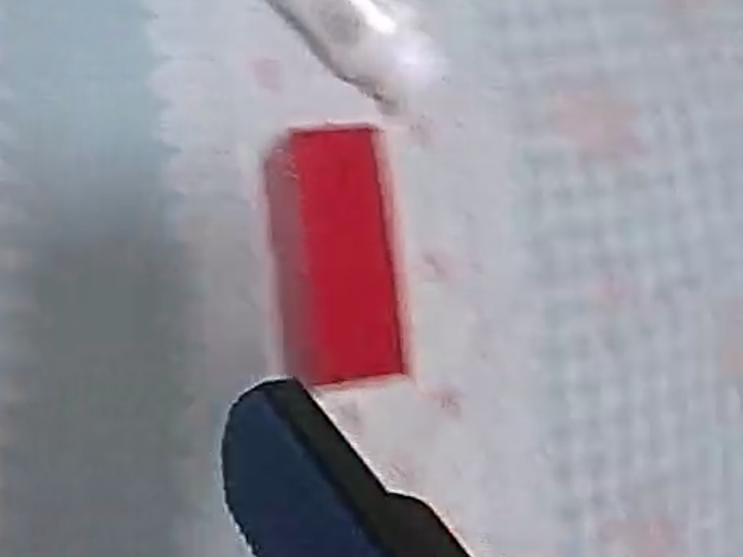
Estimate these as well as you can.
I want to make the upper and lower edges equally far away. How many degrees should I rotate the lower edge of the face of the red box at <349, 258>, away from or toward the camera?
Turn it 7 degrees away from the camera.

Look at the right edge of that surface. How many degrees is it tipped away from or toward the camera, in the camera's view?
19 degrees away from the camera.

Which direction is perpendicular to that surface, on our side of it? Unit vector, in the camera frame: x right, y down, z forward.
(0.34, -0.10, -0.94)

